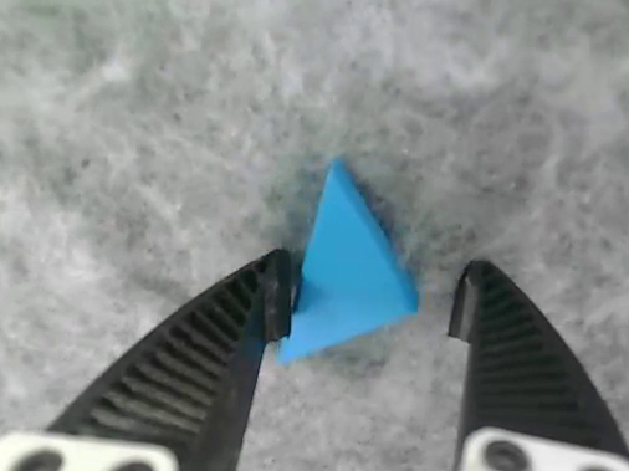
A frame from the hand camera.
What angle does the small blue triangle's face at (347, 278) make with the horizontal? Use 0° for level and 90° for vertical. 8 degrees
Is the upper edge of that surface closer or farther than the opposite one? closer
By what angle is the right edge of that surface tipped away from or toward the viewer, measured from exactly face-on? toward the viewer by 8 degrees
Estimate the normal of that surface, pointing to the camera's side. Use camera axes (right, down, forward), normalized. (-0.17, 0.45, -0.88)
